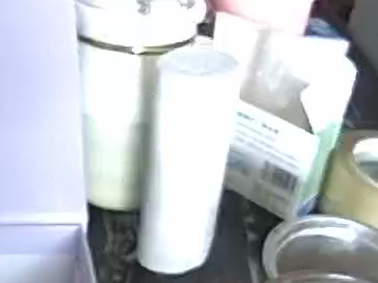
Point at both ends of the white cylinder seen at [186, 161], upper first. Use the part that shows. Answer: [202, 48] and [167, 274]
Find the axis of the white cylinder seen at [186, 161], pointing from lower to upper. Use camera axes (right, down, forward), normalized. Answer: (0.14, -0.87, -0.47)
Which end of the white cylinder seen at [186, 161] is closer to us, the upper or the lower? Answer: upper
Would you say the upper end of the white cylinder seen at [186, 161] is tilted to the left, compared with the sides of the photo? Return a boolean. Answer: false
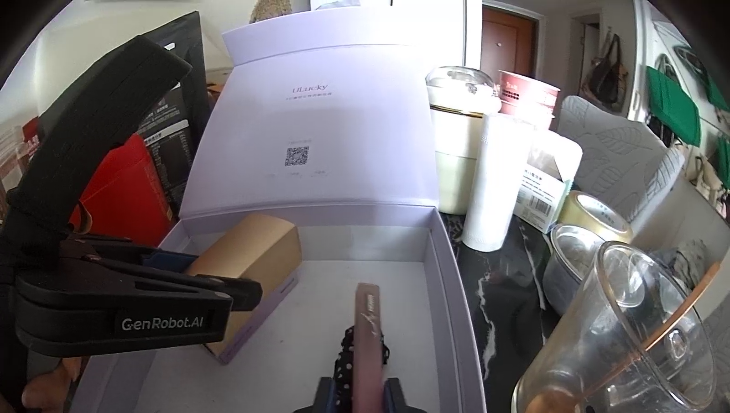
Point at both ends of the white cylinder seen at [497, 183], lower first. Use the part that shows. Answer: [478, 250] and [512, 116]
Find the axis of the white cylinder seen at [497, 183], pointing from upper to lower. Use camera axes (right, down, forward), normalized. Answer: (0.00, 0.87, 0.49)
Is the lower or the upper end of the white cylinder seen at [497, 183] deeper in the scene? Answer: lower
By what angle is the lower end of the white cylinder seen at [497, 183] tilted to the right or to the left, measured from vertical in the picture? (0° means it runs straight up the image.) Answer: 14 degrees left
